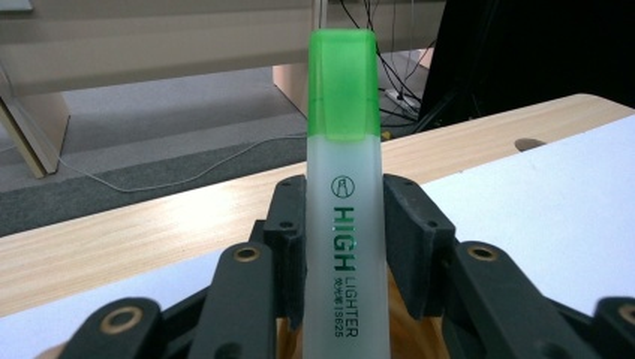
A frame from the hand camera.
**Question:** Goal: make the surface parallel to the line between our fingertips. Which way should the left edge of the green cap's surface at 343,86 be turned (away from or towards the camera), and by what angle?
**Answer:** turn it towards the camera by 1°

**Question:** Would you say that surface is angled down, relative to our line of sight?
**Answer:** no

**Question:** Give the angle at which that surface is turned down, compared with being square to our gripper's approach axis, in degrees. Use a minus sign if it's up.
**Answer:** -30

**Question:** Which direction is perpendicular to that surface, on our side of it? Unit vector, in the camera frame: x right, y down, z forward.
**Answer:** x=-0.01, y=-0.22, z=-0.98

